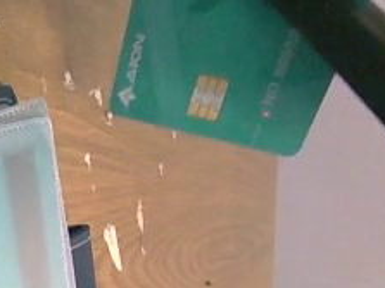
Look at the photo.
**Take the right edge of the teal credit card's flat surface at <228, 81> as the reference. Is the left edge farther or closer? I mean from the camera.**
farther

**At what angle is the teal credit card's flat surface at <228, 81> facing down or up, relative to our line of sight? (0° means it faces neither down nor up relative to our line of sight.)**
14° down

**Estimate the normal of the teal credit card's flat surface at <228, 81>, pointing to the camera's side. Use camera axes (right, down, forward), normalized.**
[-0.17, 0.31, -0.93]

